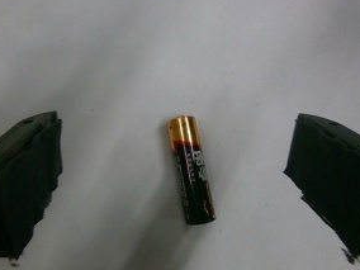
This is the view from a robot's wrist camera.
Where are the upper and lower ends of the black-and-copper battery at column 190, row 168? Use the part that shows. column 178, row 116 and column 202, row 224
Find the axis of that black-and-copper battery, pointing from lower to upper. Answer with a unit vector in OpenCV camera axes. x=-0.20, y=-0.97, z=0.13
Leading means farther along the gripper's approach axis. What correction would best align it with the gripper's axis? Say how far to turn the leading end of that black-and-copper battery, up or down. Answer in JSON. {"turn": "down", "degrees": 59}
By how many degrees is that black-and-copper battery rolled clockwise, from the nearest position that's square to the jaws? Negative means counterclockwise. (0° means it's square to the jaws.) -13
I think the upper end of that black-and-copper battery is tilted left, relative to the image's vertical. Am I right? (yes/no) yes
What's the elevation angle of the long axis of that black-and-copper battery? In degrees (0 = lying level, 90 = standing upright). 0 degrees
